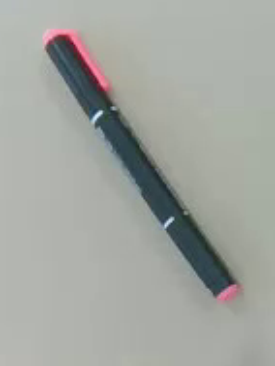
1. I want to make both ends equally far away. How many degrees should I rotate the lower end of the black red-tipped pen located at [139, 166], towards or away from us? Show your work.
Ends: lower [230, 299]; upper [51, 30]
Axis, upper to lower (right, down, forward): (0.52, 0.77, -0.36)
Result: Turn it 24° away from us
